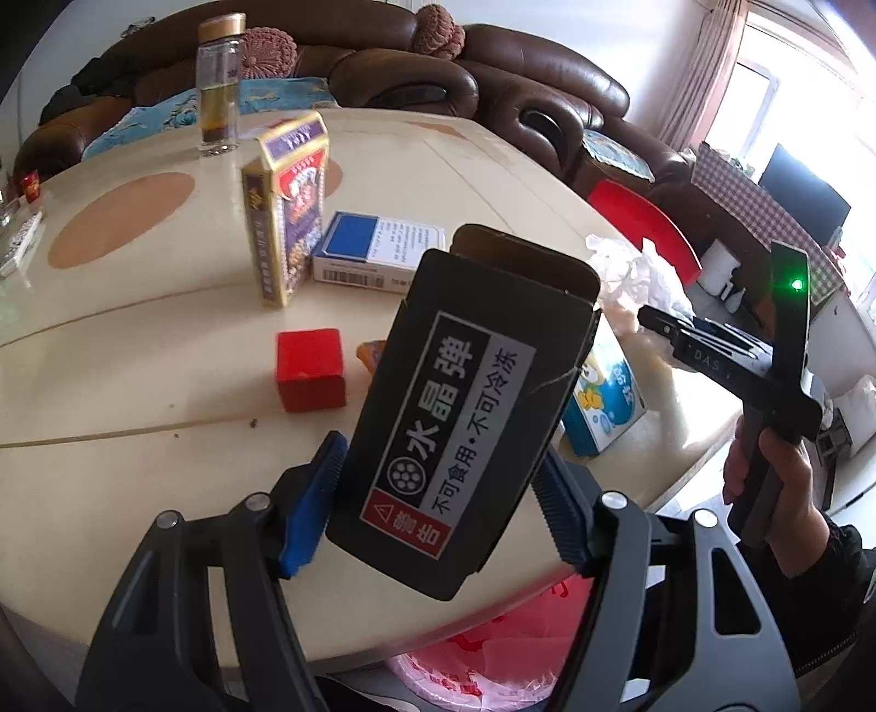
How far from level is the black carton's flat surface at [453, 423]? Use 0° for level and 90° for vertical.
45 deg
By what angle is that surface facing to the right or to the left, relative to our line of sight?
15 deg to the left
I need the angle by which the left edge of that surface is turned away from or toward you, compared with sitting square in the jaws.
18 deg away from me
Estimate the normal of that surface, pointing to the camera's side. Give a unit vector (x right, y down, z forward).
(-0.29, -0.08, -0.95)
